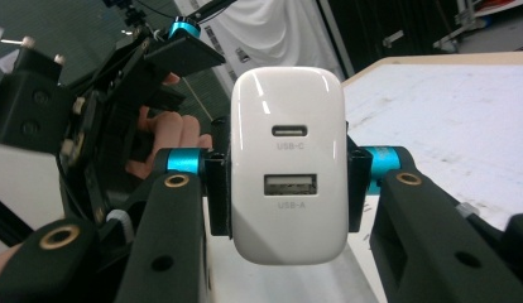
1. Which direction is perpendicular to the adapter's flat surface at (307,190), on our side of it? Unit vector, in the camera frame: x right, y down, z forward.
x=0.04, y=-0.04, z=-1.00
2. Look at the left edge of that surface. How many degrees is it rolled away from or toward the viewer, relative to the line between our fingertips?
0 degrees
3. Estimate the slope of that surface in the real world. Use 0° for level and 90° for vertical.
67 degrees
